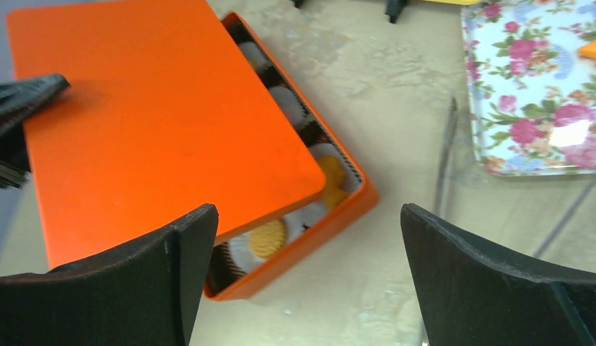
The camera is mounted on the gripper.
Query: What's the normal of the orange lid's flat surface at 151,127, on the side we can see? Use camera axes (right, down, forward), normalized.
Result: x=0.11, y=-0.53, z=-0.84
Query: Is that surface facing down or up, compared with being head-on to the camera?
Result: up
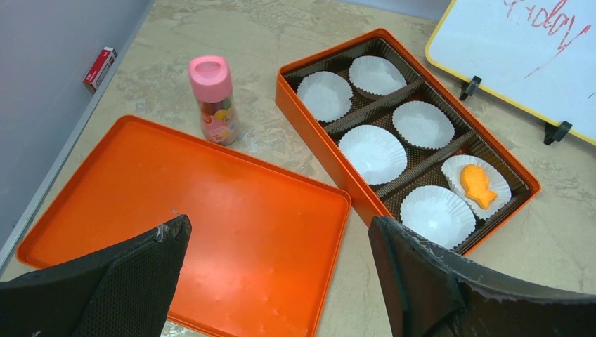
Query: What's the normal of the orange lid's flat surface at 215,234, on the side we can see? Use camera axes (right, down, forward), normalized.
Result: x=0.10, y=-0.44, z=-0.89
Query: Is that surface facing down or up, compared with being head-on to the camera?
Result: up
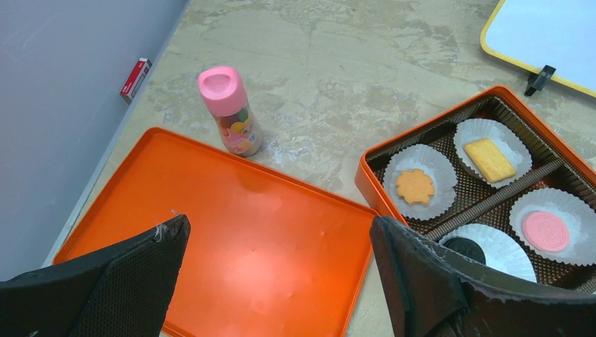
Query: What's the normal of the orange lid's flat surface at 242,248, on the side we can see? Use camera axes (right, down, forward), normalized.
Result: x=-0.07, y=-0.41, z=-0.91
